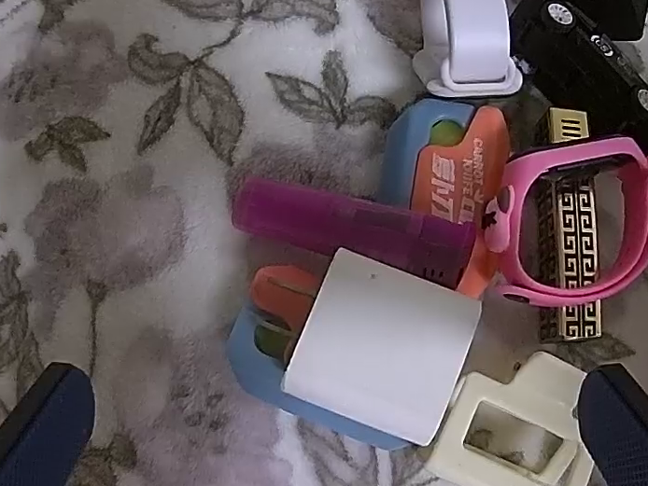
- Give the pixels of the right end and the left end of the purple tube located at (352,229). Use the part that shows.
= (471,259) and (234,198)
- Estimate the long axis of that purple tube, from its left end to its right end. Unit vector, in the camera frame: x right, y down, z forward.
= [0.84, 0.23, -0.49]
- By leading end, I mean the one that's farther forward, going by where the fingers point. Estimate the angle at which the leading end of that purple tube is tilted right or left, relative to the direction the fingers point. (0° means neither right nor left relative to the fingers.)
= left by 57°
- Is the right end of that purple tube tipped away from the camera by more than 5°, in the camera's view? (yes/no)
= no
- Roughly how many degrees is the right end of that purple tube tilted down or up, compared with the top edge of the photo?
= down by 14°
